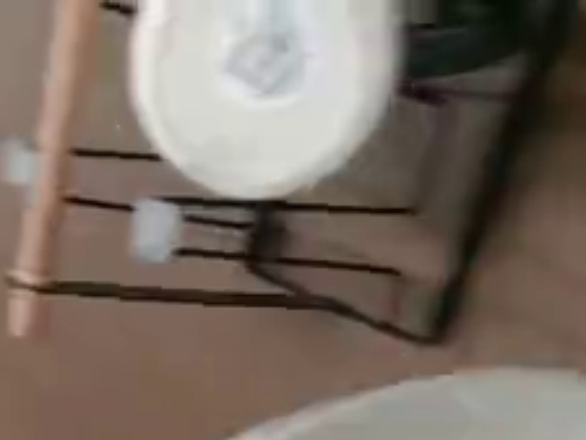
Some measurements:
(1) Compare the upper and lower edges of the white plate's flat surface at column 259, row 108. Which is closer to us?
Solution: upper
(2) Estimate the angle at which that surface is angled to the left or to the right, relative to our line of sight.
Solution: 14° left
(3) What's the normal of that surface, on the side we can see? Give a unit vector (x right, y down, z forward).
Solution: (-0.21, 0.32, -0.92)
